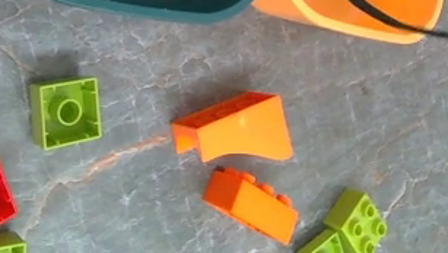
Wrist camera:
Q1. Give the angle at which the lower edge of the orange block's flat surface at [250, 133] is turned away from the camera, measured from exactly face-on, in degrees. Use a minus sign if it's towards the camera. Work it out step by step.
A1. Normal (right, down, forward): (0.56, 0.11, -0.82)
Result: 8

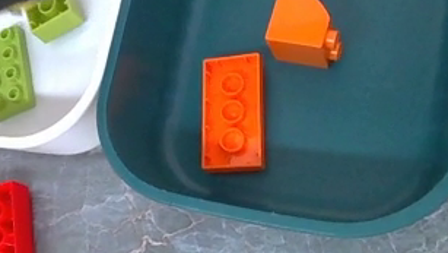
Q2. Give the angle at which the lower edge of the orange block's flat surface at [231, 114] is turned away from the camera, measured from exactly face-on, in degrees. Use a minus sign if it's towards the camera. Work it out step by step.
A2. Normal (right, down, forward): (-0.25, -0.27, -0.93)
Result: -17

